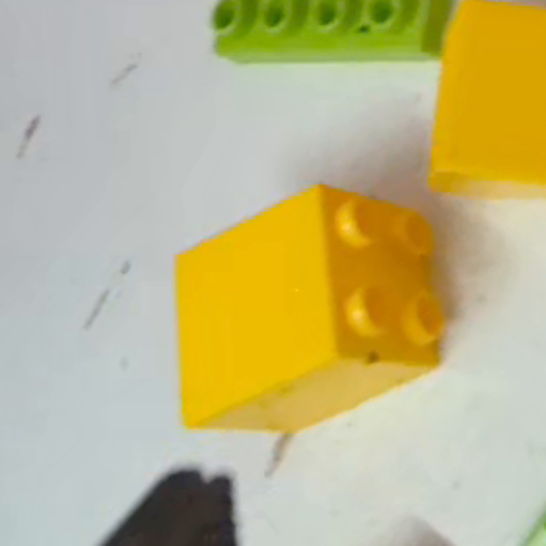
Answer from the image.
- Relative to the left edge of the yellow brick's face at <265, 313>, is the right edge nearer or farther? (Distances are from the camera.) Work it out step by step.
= Normal (right, down, forward): [-0.69, -0.13, -0.71]
Result: nearer
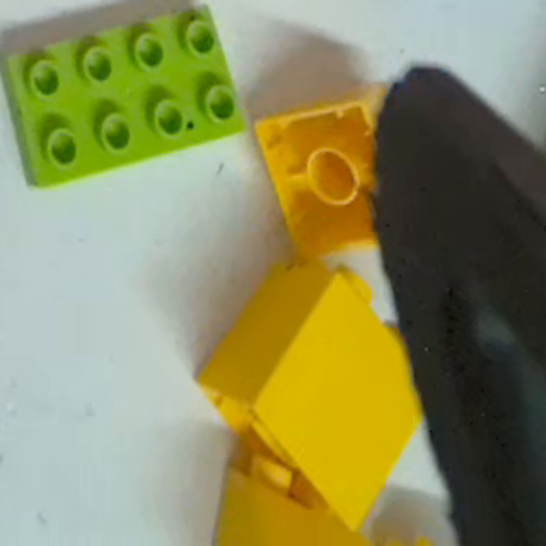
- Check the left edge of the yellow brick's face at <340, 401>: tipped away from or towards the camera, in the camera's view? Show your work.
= Normal (right, down, forward): [0.47, 0.04, -0.88]
Result: towards
